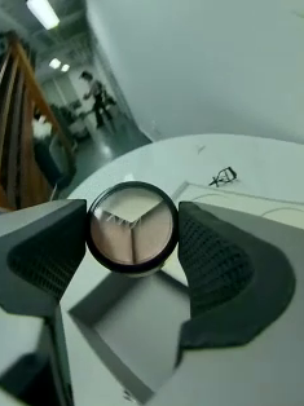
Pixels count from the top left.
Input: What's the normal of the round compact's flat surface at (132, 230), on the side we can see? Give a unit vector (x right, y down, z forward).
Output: [0.09, -0.20, -0.98]
